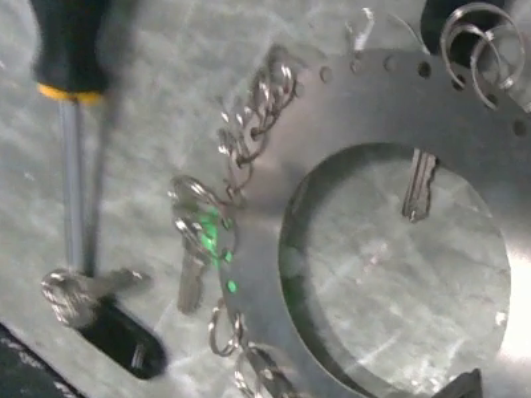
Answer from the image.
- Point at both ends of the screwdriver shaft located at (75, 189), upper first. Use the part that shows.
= (70, 99) and (80, 275)
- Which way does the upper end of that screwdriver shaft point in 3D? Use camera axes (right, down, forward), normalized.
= [0.12, -0.92, -0.38]
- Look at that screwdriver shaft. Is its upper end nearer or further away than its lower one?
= Nearer
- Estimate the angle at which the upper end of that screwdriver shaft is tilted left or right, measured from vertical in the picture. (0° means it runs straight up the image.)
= 3° left
